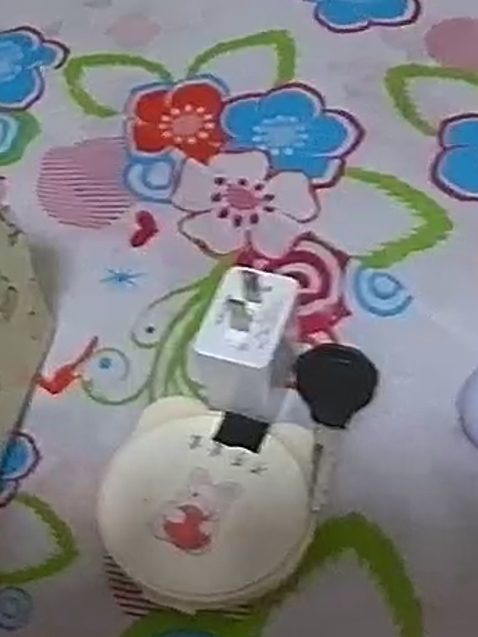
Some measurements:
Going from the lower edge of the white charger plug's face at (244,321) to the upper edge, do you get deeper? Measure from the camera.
Yes
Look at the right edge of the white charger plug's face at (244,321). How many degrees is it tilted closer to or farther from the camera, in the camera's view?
6° closer
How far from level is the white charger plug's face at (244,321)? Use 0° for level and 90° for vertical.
2°
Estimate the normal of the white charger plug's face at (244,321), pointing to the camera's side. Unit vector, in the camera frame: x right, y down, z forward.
[-0.09, -0.57, -0.82]
